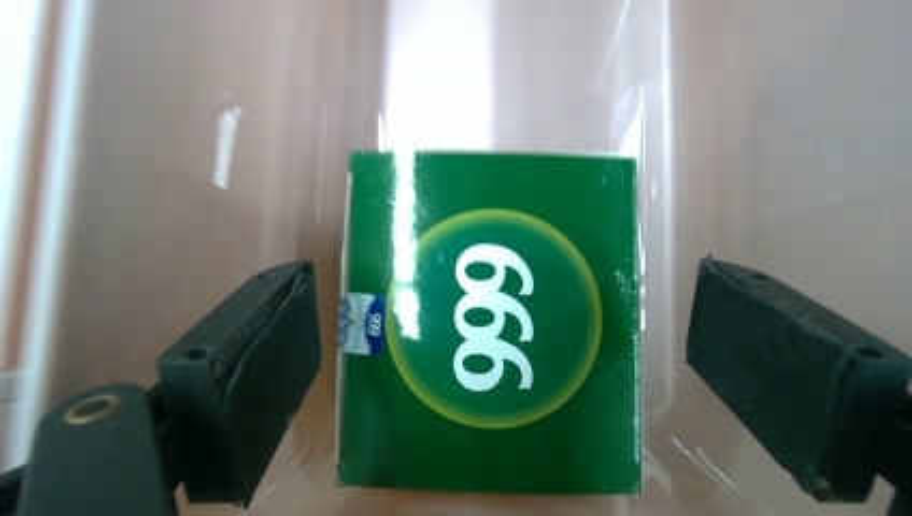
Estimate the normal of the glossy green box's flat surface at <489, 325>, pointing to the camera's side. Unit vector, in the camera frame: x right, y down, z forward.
(-0.03, -0.08, -1.00)
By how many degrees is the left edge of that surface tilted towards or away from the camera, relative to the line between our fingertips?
away by 2 degrees
